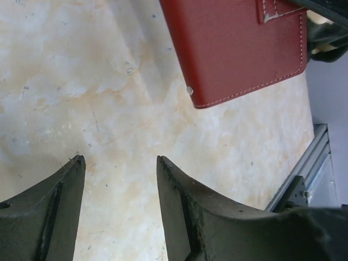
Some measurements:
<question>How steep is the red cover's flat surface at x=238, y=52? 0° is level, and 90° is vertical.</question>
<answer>44°</answer>
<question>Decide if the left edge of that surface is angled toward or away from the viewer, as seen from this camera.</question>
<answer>Toward</answer>
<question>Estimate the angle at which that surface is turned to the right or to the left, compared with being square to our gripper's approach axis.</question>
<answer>Left by 1°</answer>
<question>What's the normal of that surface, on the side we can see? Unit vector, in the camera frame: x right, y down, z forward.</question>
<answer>(0.19, 0.39, -0.90)</answer>
